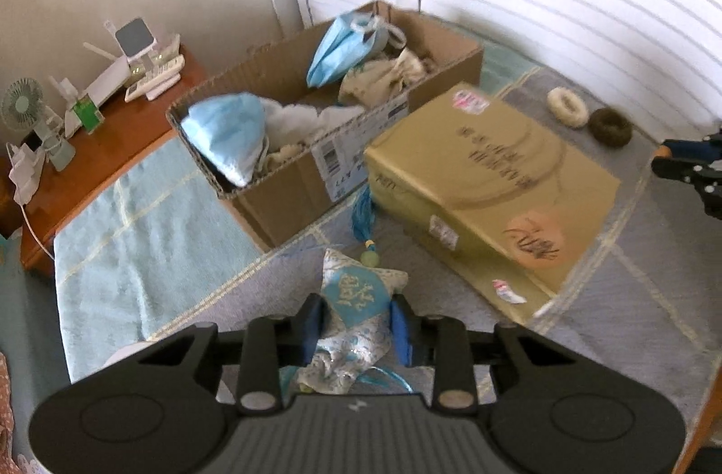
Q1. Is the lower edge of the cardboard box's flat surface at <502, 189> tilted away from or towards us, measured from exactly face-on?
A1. Towards.

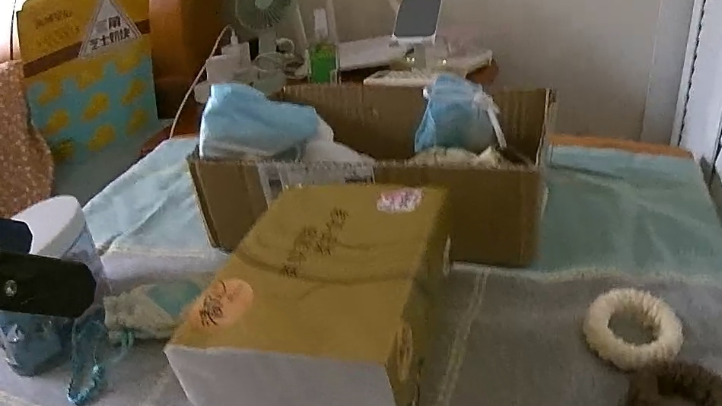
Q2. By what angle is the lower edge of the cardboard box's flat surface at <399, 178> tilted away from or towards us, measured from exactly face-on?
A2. 29 degrees away.

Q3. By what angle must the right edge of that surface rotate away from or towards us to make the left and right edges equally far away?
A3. Turn it 19 degrees away from us.

